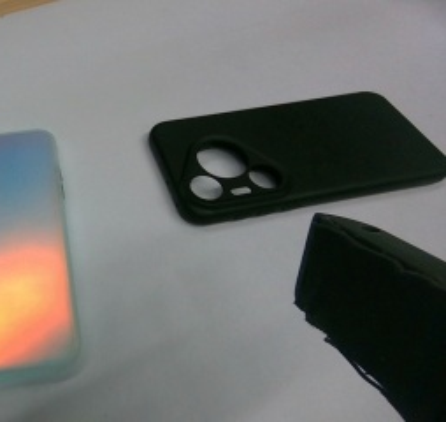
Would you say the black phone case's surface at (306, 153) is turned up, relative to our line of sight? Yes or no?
Yes

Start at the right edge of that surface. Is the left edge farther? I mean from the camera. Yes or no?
No

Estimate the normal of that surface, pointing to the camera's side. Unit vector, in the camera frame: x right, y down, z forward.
x=0.28, y=-0.56, z=-0.78

